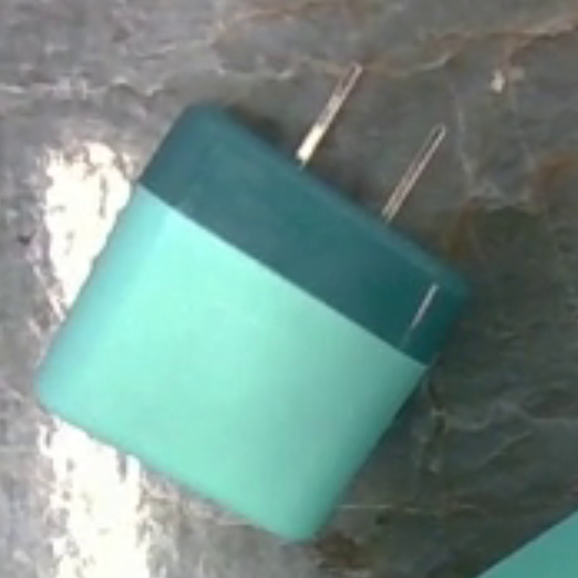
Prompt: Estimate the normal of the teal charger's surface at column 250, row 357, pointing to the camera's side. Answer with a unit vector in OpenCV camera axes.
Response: (-0.02, 0.13, -0.99)

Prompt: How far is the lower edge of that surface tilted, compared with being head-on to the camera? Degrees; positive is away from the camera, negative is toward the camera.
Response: 10

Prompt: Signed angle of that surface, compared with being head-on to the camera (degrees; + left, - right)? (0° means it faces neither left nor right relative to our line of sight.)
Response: 3

